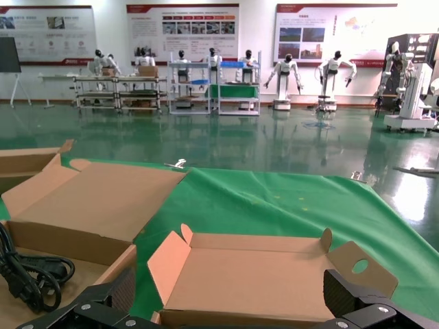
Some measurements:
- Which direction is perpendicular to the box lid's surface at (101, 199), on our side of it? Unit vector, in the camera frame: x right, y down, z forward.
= (0.04, -0.91, -0.41)
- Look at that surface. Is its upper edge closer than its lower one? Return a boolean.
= False
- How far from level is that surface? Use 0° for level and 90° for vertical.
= 9°.
